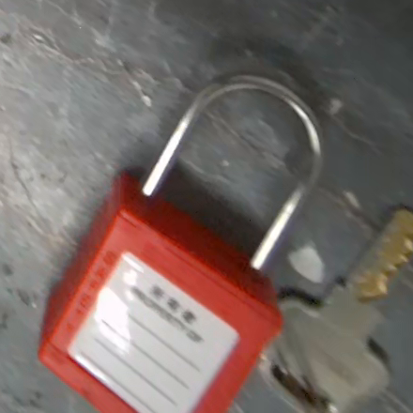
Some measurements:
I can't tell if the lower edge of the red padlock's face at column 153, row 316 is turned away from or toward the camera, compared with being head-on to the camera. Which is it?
away from the camera

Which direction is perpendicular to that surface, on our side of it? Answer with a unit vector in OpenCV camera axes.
(0.06, 0.41, -0.91)

